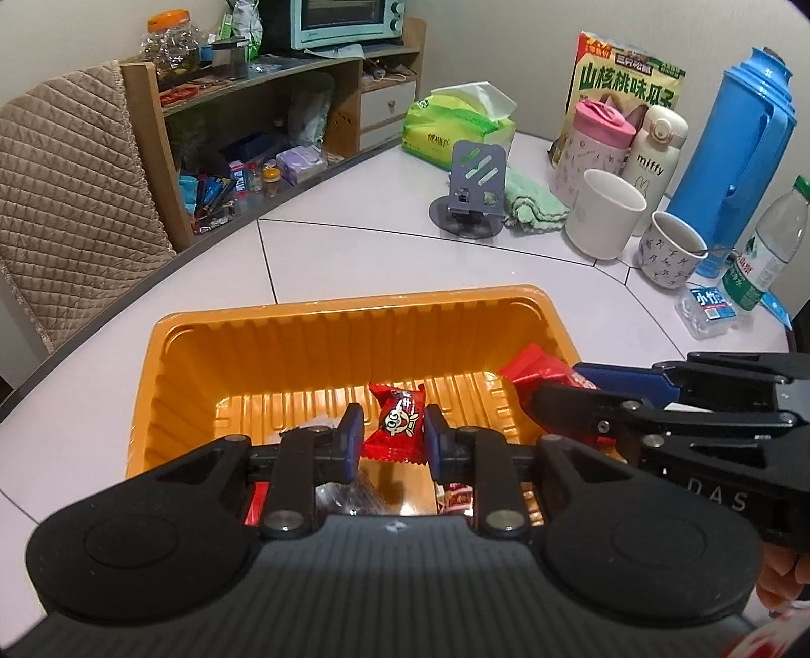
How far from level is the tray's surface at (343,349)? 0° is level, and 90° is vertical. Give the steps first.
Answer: Normal (right, down, forward): [0.20, 0.61, -0.77]
Up: [0.09, -0.63, -0.77]
Result: 77 degrees.
